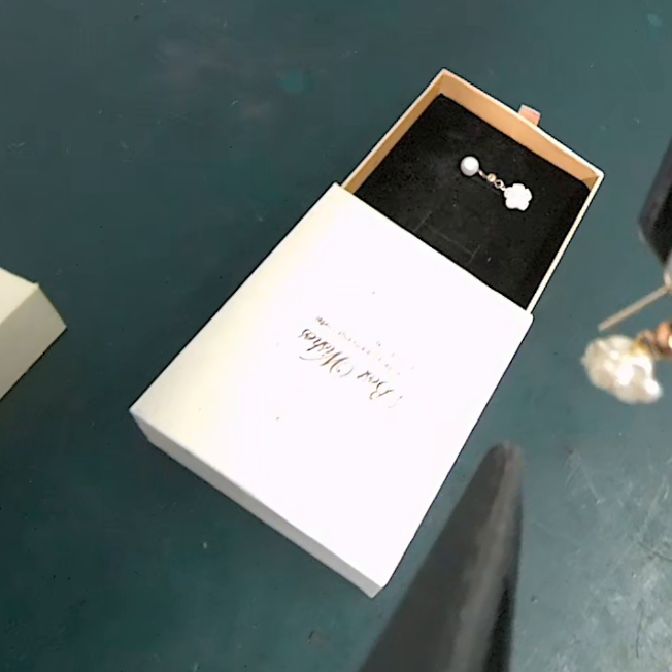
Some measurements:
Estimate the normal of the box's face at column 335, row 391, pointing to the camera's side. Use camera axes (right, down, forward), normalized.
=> [-0.01, -0.32, -0.95]
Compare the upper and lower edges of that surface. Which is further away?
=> The upper edge.
